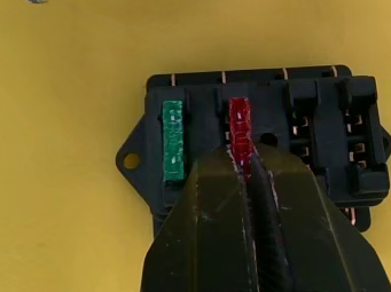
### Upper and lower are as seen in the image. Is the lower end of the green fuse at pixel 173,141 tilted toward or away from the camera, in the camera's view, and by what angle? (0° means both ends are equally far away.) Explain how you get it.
Ends: lower 174,181; upper 172,101
Axis, upper to lower (right, down, forward): [0.03, 1.00, -0.08]
Result: Toward by 5°

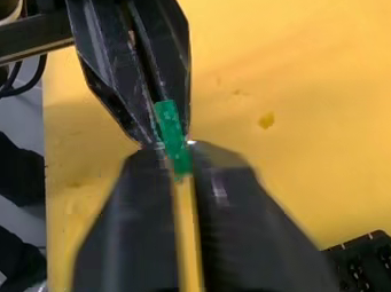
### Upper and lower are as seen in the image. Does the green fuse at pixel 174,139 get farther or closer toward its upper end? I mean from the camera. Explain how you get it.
Ends: upper 163,101; lower 185,178
Axis, lower to upper (right, down, forward): [-0.25, -0.76, 0.60]
Result: Farther

